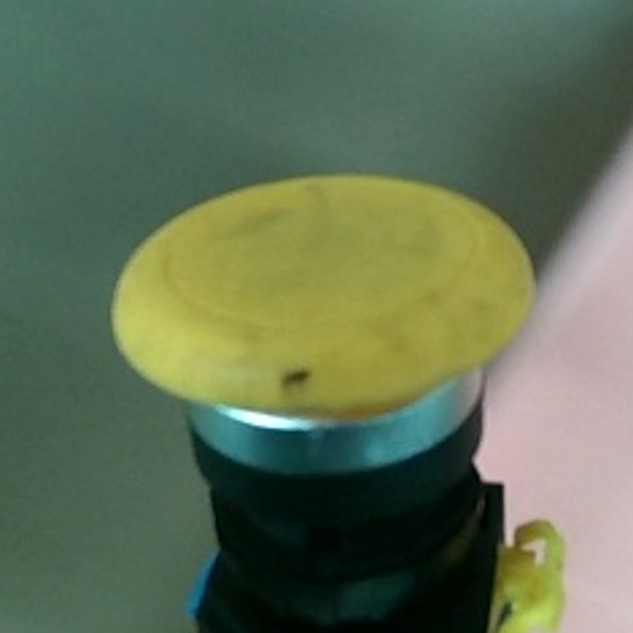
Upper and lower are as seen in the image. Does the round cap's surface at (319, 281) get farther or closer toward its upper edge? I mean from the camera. Farther
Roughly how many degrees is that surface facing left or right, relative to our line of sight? 7 deg left
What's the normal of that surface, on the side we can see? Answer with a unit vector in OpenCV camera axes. (-0.08, -0.80, -0.60)
